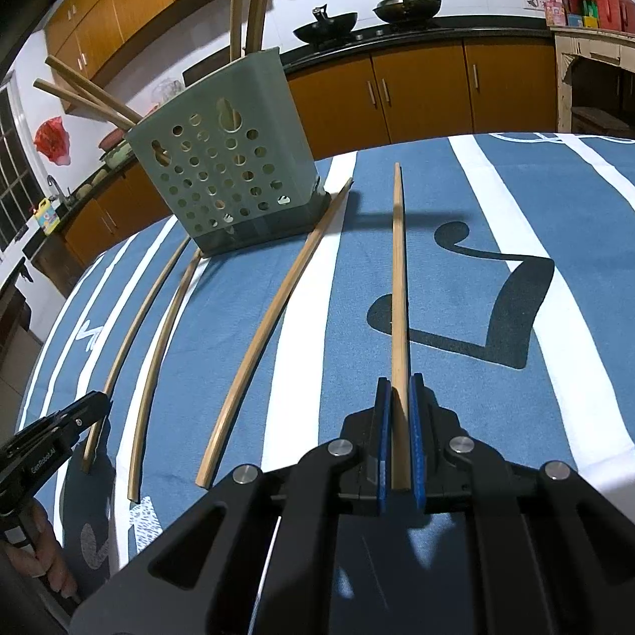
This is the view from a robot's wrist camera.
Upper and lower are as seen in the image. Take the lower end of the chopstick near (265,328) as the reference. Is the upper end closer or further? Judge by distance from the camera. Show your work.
Ends: upper (352,178); lower (202,487)
Axis, lower to upper (right, down, forward): [0.34, -0.79, 0.52]
Result: Further.
